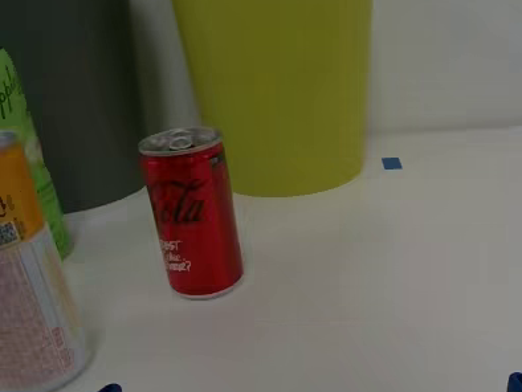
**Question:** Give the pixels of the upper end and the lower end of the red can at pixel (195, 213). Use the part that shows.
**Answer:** (179, 128) and (212, 296)

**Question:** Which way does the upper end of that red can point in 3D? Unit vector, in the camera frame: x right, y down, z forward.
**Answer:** [-0.12, -0.92, -0.38]

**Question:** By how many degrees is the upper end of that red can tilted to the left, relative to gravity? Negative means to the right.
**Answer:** 0

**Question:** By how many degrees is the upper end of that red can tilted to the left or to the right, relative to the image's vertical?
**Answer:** left by 11 degrees

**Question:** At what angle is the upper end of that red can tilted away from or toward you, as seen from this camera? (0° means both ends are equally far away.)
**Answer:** toward by 24 degrees

